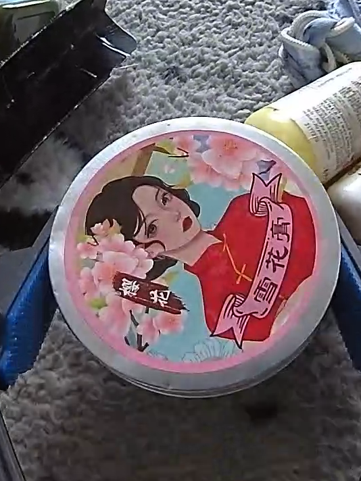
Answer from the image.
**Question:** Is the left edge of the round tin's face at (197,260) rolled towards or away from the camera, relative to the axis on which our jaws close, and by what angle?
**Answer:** away by 4 degrees

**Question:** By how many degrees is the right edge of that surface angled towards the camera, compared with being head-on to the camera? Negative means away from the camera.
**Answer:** 3

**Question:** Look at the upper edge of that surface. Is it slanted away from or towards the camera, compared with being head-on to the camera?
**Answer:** away

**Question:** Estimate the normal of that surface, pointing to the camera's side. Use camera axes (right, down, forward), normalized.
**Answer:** (-0.09, -0.31, -0.95)

